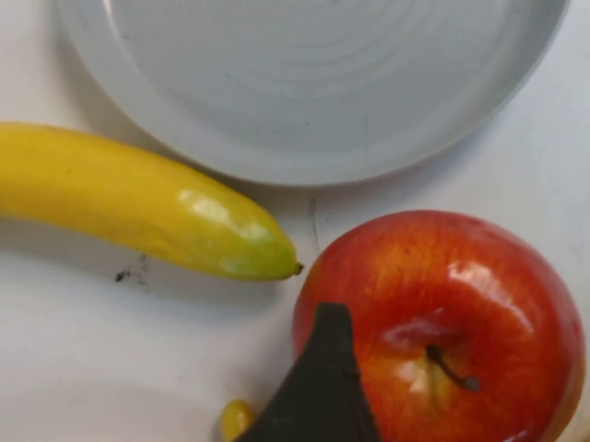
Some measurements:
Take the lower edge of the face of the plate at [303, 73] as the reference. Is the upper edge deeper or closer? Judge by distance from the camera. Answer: deeper
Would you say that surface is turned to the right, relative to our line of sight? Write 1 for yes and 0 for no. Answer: 0
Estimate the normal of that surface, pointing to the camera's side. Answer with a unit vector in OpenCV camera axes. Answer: (-0.15, -0.08, -0.98)
